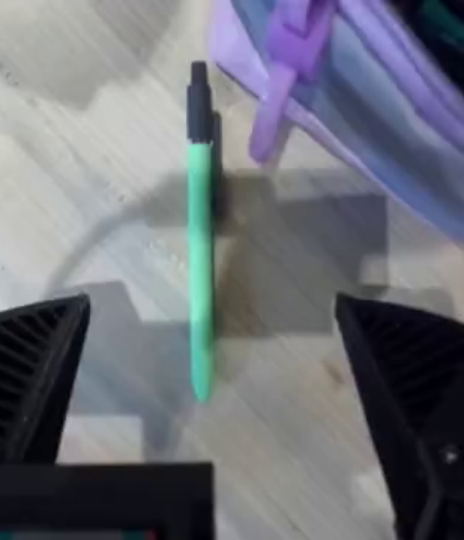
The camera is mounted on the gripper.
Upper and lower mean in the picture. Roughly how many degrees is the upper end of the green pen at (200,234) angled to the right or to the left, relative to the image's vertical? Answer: to the left by 1°
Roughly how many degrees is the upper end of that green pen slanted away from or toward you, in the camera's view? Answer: toward me by 6°
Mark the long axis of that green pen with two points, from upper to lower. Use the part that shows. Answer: (198,62) and (201,401)
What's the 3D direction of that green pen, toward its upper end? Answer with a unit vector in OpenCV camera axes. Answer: x=0.00, y=-0.99, z=-0.16
